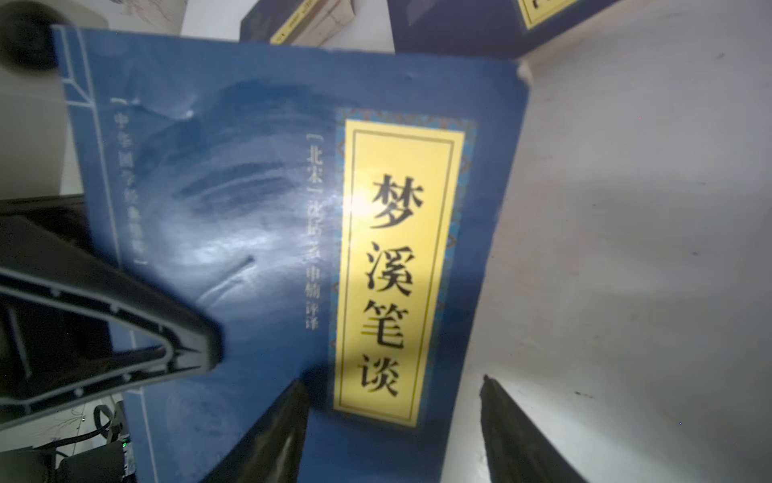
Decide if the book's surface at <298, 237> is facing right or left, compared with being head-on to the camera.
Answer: Left.
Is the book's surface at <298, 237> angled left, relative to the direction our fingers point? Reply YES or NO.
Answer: YES
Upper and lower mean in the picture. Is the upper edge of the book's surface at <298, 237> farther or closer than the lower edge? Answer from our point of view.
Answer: Closer.
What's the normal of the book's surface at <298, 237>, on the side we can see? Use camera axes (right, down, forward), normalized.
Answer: x=-0.15, y=0.28, z=-0.95
